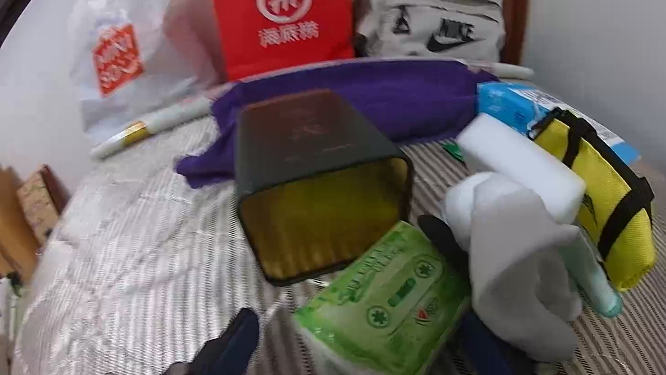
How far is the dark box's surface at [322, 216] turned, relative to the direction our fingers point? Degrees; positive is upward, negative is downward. -29
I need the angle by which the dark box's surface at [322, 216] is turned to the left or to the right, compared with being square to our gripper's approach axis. 23 deg to the right
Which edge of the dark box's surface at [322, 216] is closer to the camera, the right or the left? the left edge
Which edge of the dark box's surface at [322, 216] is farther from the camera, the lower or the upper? the lower edge
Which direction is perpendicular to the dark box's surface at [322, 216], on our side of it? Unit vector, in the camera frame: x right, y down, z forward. [0.28, 0.53, -0.80]
